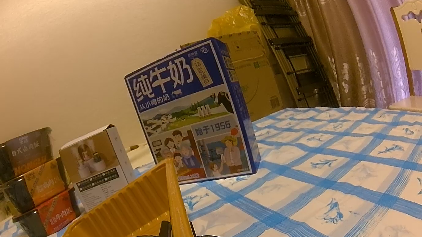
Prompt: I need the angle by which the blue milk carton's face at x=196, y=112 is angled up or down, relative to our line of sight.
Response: Down by 10 degrees

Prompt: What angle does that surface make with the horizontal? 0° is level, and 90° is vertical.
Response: 89 degrees

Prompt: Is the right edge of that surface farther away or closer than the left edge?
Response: Closer

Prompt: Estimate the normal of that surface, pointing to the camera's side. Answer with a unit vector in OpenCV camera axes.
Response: [-0.30, 0.18, -0.94]

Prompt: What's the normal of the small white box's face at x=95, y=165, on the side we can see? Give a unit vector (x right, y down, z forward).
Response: [0.22, 0.02, -0.97]

